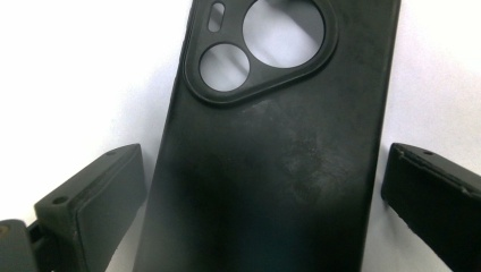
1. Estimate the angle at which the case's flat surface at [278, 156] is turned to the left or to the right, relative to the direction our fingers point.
0 degrees
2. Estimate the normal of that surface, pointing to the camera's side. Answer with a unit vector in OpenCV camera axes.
(0.00, -0.07, -1.00)
